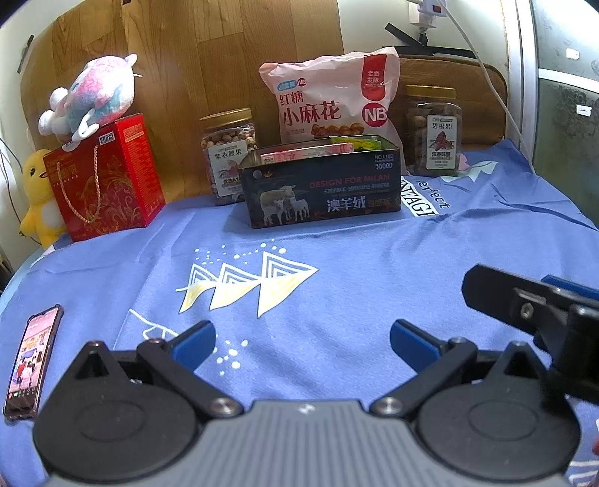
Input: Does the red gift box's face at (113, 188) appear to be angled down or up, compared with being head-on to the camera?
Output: Down.
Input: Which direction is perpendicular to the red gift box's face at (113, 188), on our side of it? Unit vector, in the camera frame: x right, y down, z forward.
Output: (0.09, 0.52, -0.85)
